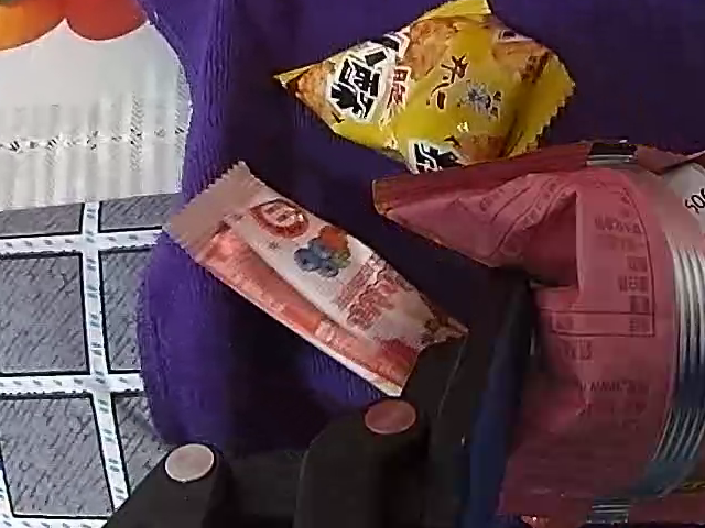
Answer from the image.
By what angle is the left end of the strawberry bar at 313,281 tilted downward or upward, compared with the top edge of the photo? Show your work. Ends: left 192,186; right 441,367
Result: 36 degrees up.
